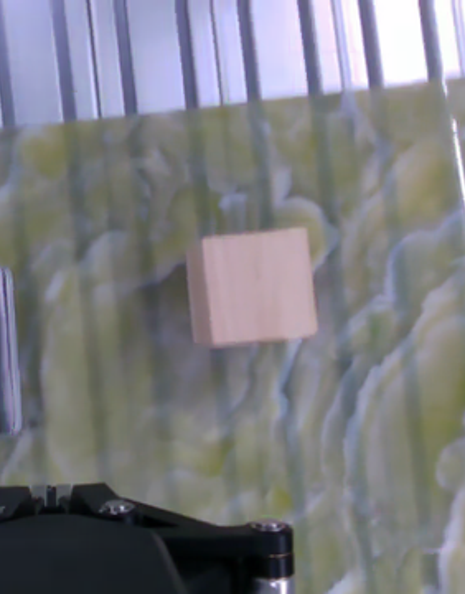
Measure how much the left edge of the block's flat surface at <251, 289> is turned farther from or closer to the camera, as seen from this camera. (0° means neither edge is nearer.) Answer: Closer by 18 degrees.
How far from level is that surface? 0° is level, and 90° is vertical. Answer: 3 degrees.
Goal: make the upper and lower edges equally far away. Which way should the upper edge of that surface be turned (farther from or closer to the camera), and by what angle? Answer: Turn it closer to the camera by 3 degrees.
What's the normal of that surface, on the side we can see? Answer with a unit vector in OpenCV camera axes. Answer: x=0.29, y=-0.03, z=-0.96
